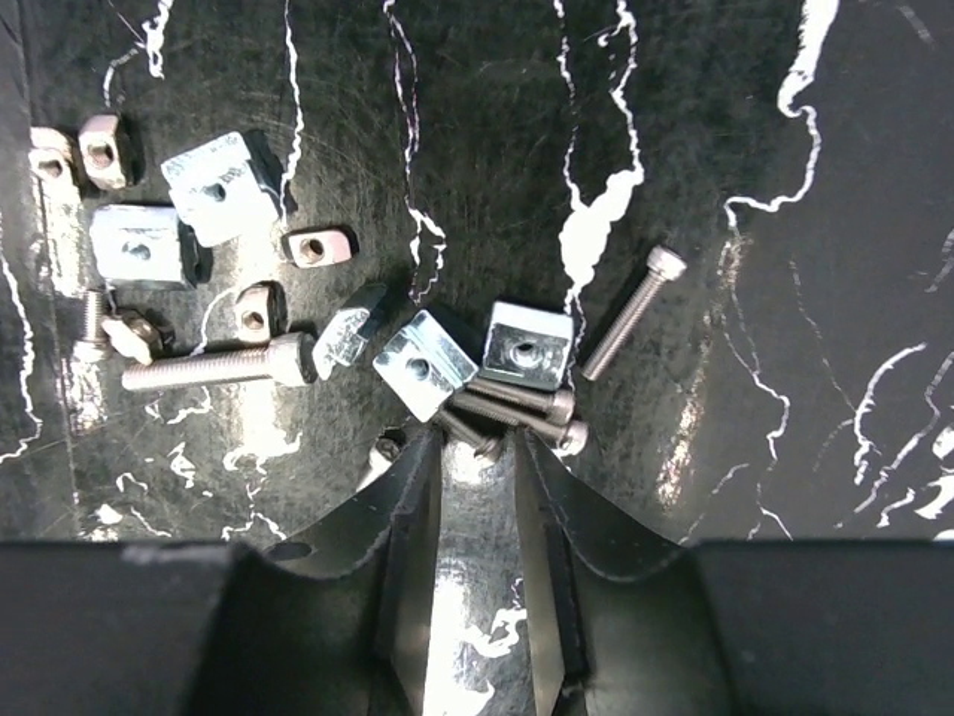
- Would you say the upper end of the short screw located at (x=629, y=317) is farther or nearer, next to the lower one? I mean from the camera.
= nearer
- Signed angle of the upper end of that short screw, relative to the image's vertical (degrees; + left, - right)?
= -34
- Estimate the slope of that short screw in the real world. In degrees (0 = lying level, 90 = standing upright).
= 3 degrees
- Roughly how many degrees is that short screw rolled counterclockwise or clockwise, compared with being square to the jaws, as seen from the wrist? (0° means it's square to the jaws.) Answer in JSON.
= {"direction": "clockwise", "degrees": 30}
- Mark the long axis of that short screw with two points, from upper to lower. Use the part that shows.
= (x=672, y=252) and (x=587, y=379)
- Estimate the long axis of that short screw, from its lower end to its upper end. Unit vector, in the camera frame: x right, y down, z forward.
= [0.46, -0.80, -0.38]
